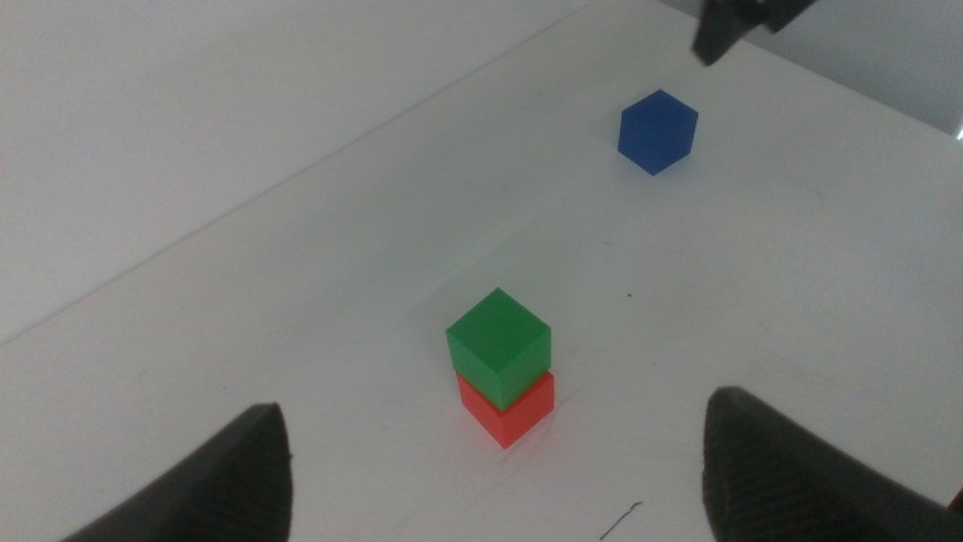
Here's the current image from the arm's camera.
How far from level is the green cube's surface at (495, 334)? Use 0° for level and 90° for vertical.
7 deg.
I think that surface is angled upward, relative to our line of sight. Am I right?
Yep.
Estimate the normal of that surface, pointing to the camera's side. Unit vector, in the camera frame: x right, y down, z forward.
[-0.03, -0.57, -0.82]
